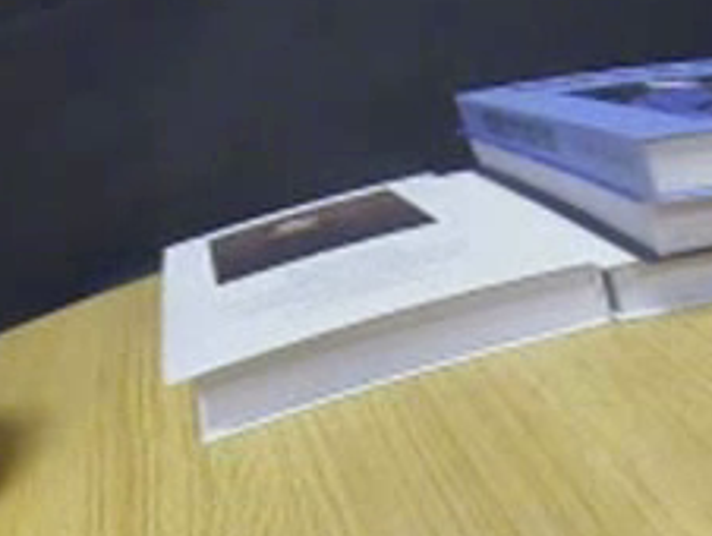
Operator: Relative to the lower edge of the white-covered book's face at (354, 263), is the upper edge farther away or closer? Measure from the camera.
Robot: farther away
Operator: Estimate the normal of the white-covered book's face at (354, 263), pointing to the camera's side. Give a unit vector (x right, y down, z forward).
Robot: [-0.26, -0.91, -0.33]
